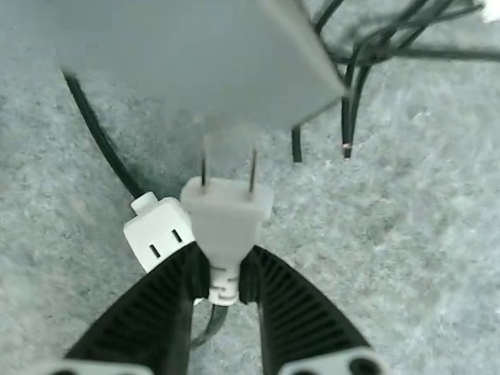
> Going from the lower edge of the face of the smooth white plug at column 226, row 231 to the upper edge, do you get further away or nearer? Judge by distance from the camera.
nearer
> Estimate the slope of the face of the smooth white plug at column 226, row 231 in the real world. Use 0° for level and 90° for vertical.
52 degrees
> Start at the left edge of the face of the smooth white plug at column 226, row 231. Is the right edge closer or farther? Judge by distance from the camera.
closer
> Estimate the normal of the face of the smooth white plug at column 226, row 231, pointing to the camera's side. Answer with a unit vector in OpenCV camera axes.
[-0.09, 0.75, -0.66]
